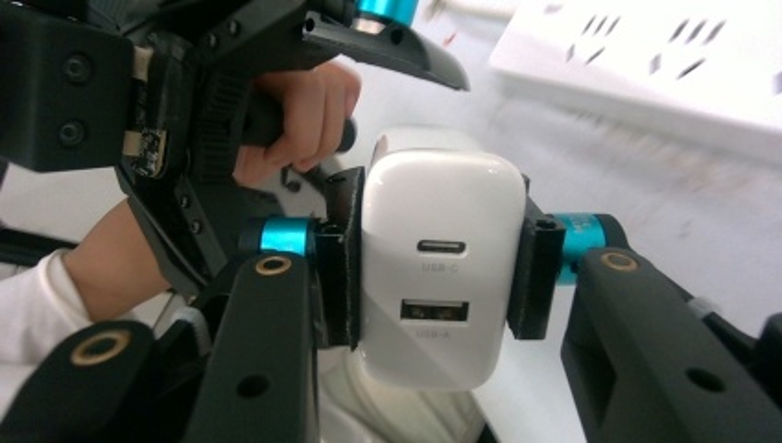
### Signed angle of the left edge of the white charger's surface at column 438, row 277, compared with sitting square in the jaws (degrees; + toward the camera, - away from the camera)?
-1

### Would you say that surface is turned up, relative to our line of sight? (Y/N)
N

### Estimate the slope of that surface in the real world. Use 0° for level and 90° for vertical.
61 deg

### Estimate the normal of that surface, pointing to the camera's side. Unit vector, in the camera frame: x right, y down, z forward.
x=-0.01, y=0.29, z=-0.96

